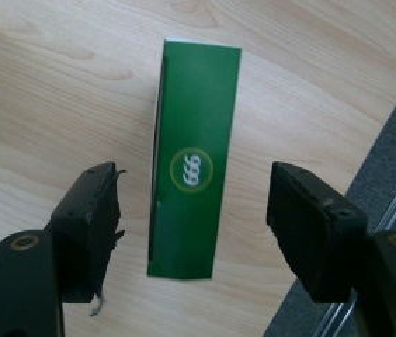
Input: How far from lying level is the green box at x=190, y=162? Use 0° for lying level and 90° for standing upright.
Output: 0 degrees
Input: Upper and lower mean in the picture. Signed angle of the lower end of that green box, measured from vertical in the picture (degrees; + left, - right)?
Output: 6
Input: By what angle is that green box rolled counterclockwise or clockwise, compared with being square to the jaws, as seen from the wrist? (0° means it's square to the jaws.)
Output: clockwise by 5 degrees
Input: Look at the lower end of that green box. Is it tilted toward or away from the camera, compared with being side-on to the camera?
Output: away
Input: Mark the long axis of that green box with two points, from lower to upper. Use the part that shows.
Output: x=177, y=278 and x=203, y=43
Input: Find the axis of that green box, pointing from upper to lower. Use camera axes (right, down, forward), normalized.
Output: (-0.11, 0.97, 0.19)
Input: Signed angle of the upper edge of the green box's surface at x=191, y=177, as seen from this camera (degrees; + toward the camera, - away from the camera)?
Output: 13
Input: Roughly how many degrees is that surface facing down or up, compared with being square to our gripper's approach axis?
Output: up by 6 degrees
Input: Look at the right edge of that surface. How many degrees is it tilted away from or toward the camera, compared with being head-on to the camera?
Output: away by 7 degrees
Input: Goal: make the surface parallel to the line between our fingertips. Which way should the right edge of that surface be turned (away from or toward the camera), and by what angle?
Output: turn it toward the camera by 2 degrees
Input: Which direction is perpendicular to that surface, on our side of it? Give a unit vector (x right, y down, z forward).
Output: (0.13, 0.20, -0.97)
